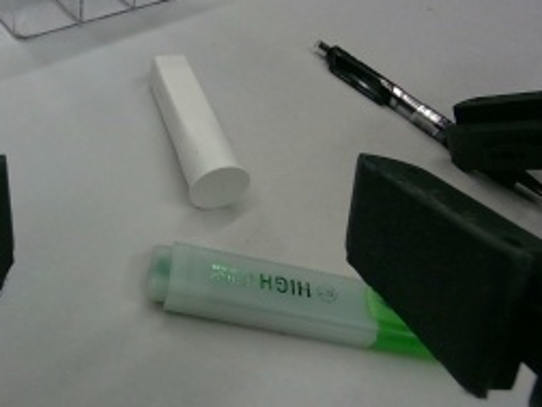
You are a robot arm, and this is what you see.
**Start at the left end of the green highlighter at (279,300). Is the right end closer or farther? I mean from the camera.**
farther

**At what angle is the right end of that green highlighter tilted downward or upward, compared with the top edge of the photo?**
13° downward

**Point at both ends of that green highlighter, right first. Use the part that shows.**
(437,335) and (148,270)

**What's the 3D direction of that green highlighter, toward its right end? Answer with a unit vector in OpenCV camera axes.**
[0.95, 0.20, 0.24]

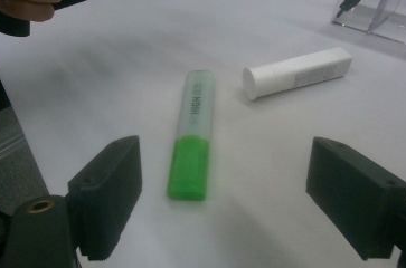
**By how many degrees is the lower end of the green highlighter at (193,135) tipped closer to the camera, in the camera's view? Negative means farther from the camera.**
42

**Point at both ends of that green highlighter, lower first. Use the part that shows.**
(187,200) and (200,69)

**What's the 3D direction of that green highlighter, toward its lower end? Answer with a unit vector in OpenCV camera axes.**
[-0.06, 0.78, -0.63]

